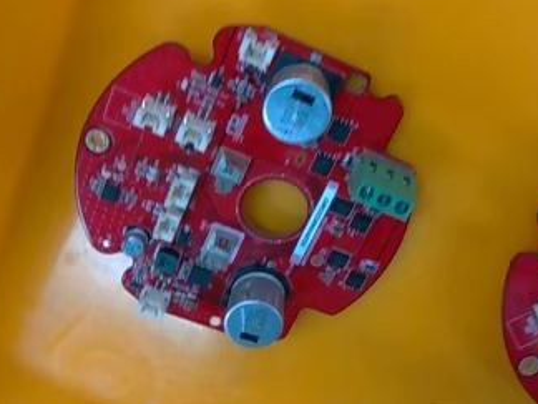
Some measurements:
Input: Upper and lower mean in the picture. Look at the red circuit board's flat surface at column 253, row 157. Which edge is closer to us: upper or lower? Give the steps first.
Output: Normal (right, down, forward): [-0.07, 0.46, -0.89]
Result: upper
